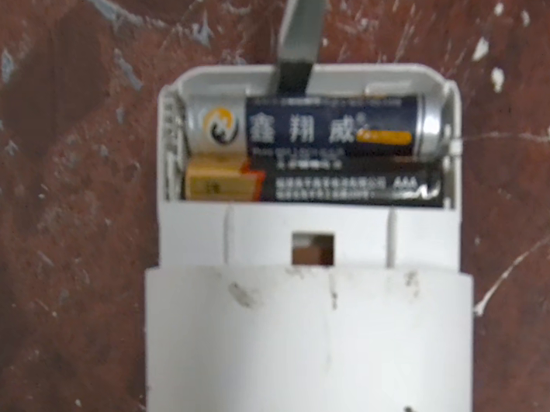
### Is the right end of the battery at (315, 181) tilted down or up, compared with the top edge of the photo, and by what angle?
2° down

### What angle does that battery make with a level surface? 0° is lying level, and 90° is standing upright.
16°

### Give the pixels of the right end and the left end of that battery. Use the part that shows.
(445, 185) and (183, 177)

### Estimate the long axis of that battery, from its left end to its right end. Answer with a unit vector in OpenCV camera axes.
[1.00, 0.01, -0.05]

